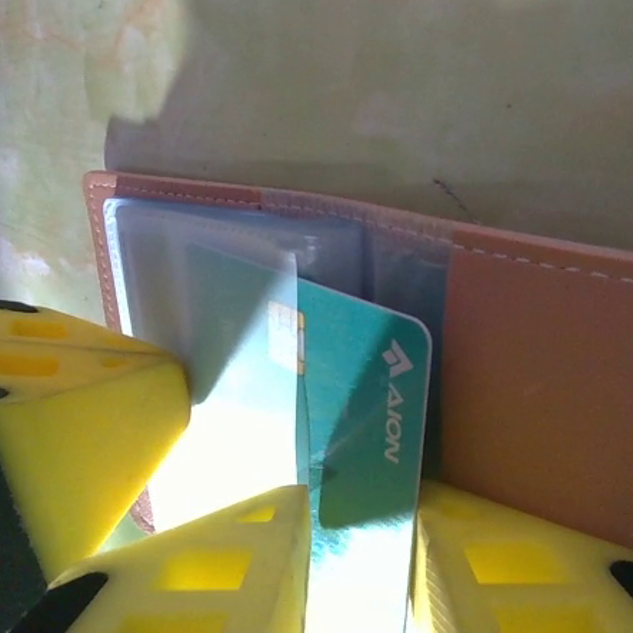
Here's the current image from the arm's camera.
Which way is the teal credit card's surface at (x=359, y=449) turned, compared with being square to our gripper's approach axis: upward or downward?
upward

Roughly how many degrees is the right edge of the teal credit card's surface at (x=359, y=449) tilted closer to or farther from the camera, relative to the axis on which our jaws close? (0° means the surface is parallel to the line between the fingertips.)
closer to the camera by 39°

